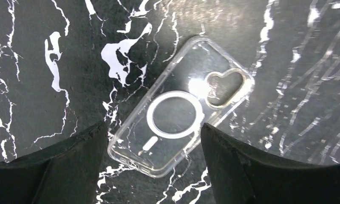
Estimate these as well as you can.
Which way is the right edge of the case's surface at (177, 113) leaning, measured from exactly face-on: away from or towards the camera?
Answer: away
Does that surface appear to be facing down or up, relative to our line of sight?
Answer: down
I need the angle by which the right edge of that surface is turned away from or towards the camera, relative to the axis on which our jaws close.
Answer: 4 degrees away
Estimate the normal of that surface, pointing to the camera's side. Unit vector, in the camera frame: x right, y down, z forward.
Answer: x=0.14, y=0.45, z=-0.88
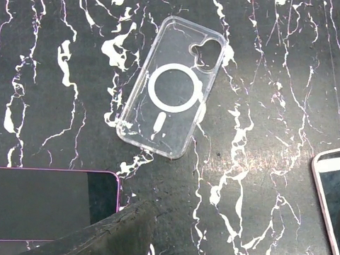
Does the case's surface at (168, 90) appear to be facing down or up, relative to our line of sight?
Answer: up
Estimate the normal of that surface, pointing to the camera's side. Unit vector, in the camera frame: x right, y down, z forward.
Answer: x=-0.11, y=-0.26, z=-0.96
